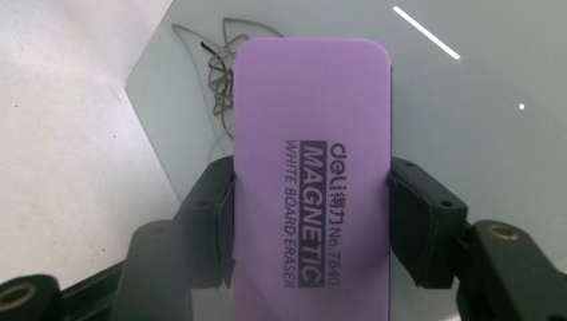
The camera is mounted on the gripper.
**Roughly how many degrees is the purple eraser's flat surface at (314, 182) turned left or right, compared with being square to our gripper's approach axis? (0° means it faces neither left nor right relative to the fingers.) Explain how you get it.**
Normal (right, down, forward): x=-0.03, y=-0.03, z=-1.00
Fingers: x=-0.01, y=-0.31, z=0.95
Result: Left by 2°

